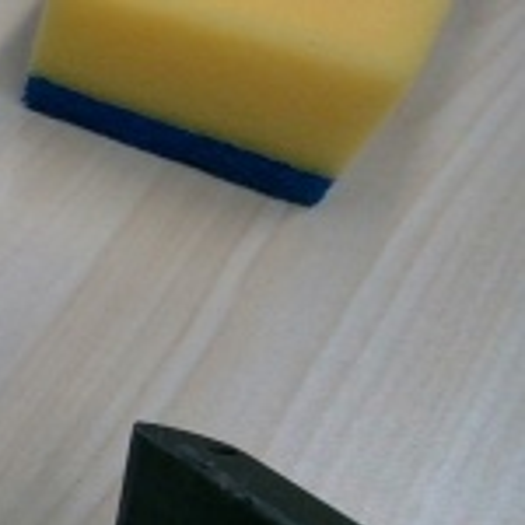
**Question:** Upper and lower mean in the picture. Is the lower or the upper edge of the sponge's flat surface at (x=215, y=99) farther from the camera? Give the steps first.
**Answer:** Normal (right, down, forward): x=-0.26, y=0.69, z=-0.68
Result: Lower.

